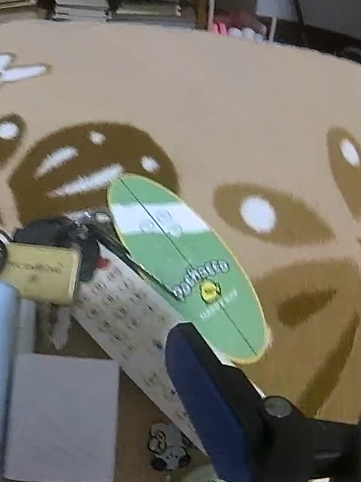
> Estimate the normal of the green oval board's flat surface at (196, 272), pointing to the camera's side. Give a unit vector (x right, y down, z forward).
(0.12, -0.52, -0.84)
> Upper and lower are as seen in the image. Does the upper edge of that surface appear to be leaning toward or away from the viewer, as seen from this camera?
Away from the viewer
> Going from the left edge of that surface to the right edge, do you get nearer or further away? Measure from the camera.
Further away
